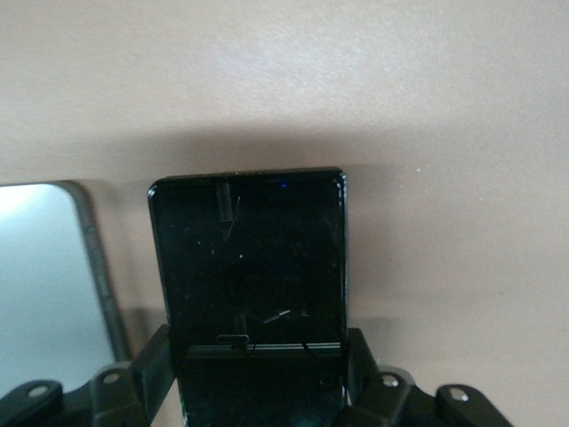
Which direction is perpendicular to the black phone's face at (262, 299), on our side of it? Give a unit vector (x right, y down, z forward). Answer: [-0.06, 0.20, -0.98]
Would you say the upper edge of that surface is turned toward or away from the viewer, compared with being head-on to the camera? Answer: Toward the viewer
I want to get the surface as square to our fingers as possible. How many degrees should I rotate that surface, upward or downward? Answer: Turn it 5° upward
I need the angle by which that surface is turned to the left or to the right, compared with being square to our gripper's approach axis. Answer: 3° to the left
